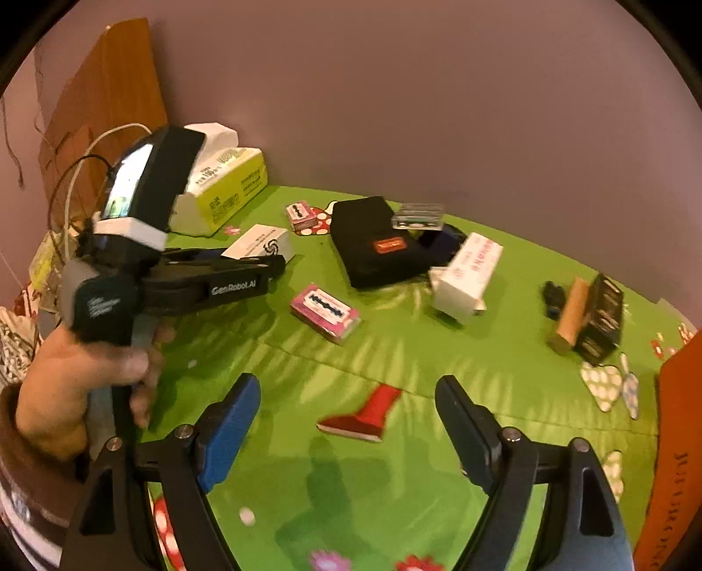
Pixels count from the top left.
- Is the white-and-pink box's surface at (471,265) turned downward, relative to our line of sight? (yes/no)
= no
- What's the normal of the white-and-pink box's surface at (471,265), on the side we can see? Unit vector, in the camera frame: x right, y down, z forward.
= (0.01, -0.65, -0.76)
